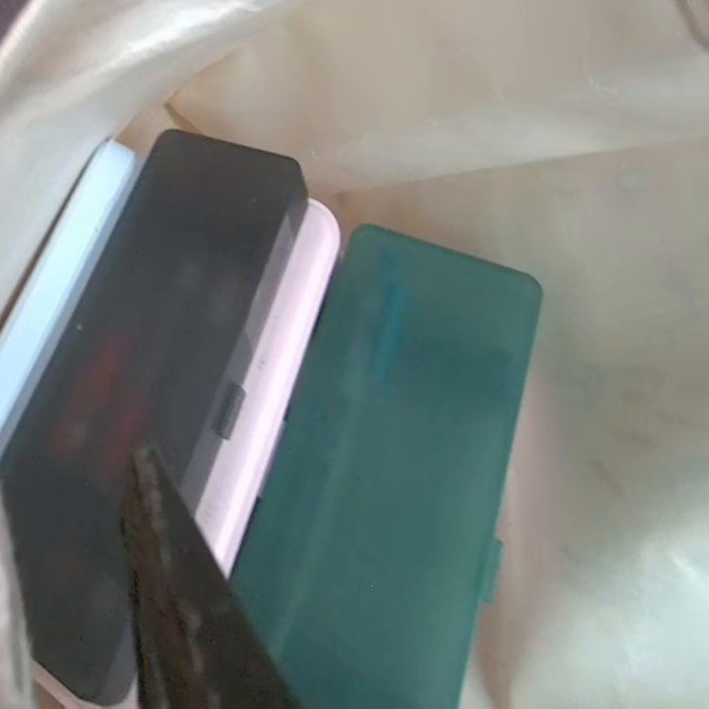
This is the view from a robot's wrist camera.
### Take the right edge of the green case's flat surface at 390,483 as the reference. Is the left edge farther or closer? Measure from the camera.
Closer.

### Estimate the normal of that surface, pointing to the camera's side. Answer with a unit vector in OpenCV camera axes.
x=0.21, y=-0.24, z=-0.95

